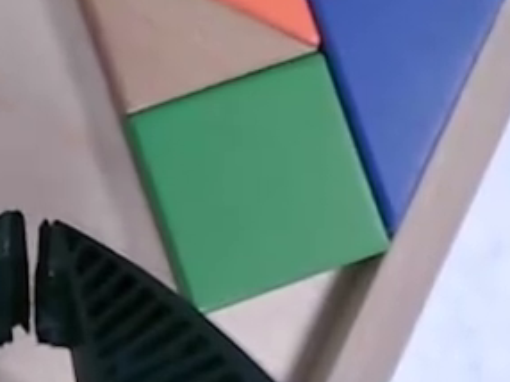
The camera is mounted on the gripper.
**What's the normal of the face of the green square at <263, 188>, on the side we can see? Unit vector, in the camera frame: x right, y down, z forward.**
x=0.23, y=-0.03, z=-0.97

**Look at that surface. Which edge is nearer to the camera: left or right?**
left

